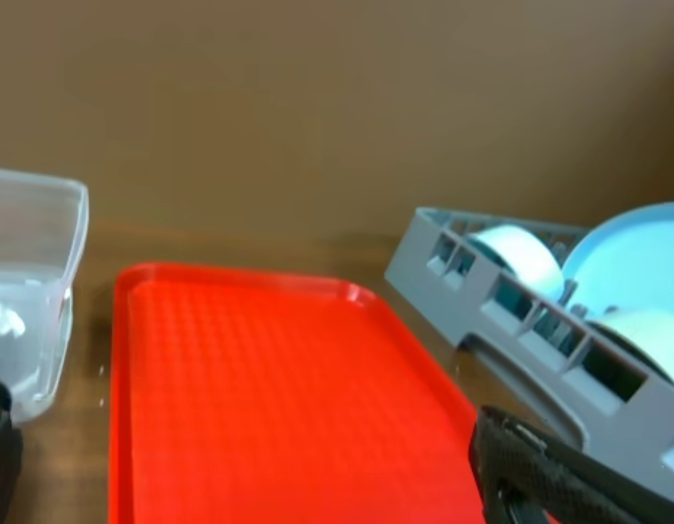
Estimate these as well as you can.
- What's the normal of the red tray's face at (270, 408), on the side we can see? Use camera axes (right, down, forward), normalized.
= (0.30, -0.87, -0.40)
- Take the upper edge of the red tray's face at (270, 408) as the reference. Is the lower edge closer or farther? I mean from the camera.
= Closer.
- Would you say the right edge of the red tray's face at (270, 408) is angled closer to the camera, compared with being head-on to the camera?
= No.
